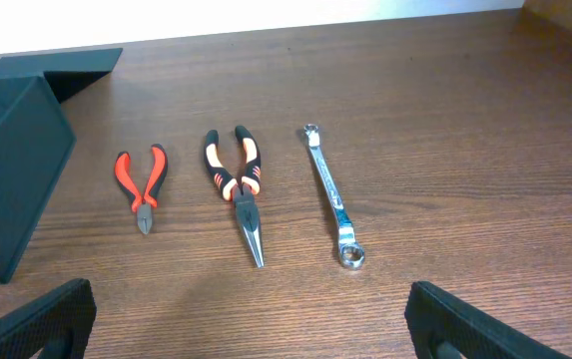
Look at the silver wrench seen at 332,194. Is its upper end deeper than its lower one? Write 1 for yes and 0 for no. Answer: 1
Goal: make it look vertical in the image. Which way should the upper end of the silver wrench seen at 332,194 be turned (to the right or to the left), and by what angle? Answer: Turn it right by 20 degrees.
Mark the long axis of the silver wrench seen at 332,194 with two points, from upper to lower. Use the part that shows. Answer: 306,125 and 359,268
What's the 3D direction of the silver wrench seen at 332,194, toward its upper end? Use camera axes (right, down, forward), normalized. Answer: (-0.17, -0.71, 0.69)
